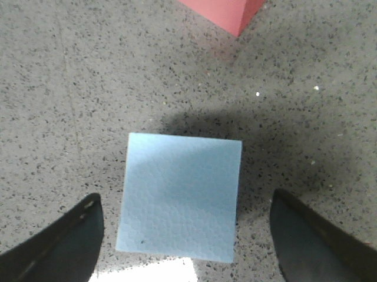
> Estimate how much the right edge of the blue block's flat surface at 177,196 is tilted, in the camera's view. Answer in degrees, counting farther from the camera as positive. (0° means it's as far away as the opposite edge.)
-5
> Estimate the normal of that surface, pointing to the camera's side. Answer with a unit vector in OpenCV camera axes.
(-0.05, -0.13, -0.99)
